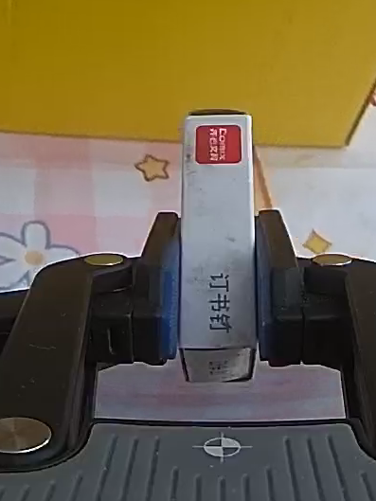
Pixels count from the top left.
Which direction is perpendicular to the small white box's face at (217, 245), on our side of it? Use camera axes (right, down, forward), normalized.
[-0.06, -0.42, -0.90]
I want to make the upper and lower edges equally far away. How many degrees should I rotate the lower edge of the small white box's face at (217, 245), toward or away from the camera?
Turn it away from the camera by 25°
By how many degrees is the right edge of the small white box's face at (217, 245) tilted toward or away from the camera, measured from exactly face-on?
Toward the camera by 1°
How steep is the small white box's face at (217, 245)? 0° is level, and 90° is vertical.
17°
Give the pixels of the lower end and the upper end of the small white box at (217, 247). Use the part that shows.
(217, 382) and (217, 112)
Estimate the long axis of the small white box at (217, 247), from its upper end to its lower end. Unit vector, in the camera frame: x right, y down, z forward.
[-0.02, 0.91, -0.42]
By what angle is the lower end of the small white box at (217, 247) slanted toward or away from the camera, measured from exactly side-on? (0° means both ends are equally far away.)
Toward the camera by 26°
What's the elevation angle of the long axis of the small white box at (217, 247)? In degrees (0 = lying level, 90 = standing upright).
10°
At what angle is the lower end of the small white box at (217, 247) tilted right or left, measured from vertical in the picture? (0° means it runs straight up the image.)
0°
